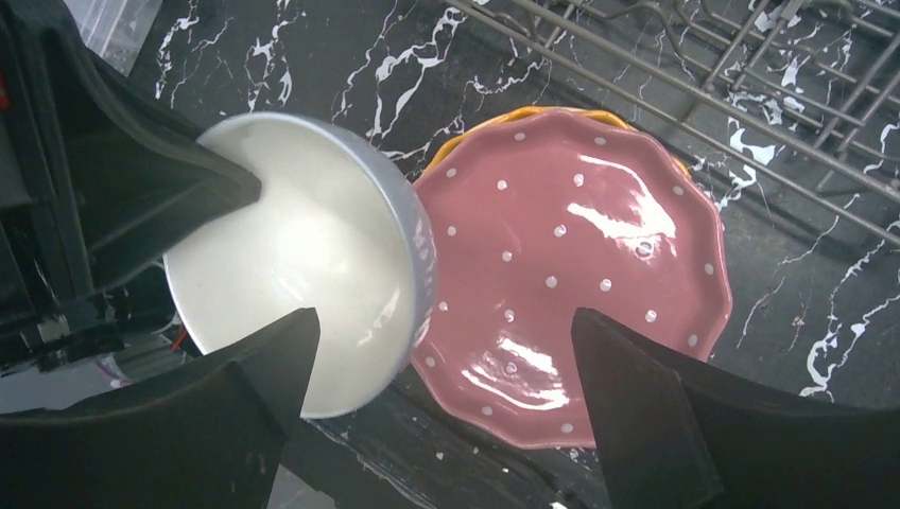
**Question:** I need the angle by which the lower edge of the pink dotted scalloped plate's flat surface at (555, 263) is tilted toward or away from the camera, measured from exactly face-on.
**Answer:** 2 deg away

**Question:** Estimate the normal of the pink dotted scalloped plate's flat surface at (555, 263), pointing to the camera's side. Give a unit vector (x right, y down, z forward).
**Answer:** (-0.27, 0.01, -0.96)

